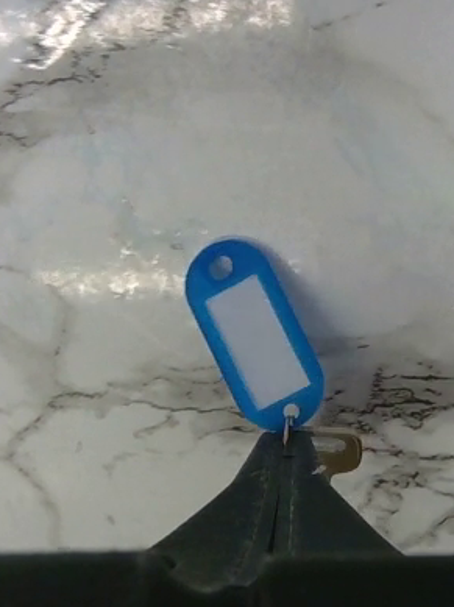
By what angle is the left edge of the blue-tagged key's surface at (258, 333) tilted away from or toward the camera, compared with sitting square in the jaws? 3 degrees away from the camera
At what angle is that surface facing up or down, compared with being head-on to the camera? 1 degree up
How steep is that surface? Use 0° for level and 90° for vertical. 26 degrees
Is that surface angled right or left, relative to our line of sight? Left
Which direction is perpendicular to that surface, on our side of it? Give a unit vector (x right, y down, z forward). [-0.20, -0.07, -0.98]
